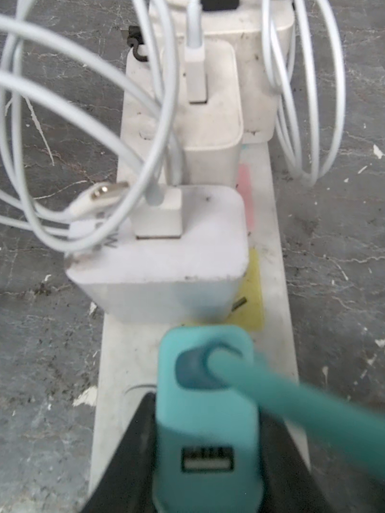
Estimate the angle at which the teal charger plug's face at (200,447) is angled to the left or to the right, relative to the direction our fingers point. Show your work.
Normal (right, down, forward): [-0.08, -0.21, -0.97]
Fingers: [0.04, -0.53, 0.85]
Result: 3 degrees to the left.
